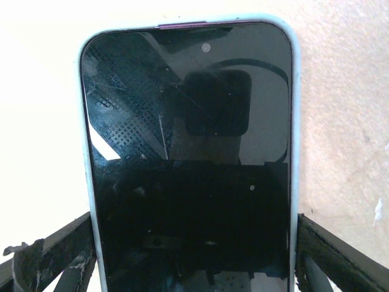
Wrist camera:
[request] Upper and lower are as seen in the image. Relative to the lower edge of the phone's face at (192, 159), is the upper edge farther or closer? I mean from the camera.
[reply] closer
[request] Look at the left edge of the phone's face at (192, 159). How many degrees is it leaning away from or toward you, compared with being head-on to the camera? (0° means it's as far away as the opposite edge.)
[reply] 1° away
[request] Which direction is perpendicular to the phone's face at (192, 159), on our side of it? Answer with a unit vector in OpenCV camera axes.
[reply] [-0.02, 0.14, -0.99]
